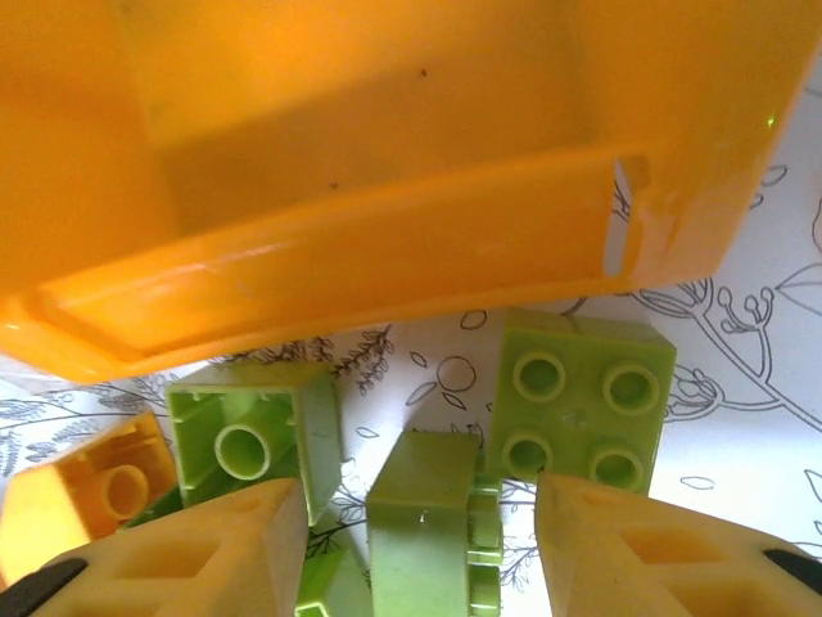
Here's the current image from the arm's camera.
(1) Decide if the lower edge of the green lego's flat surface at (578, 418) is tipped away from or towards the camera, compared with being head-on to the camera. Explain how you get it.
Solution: Normal (right, down, forward): [-0.20, 0.15, -0.97]
Result: Away from the camera
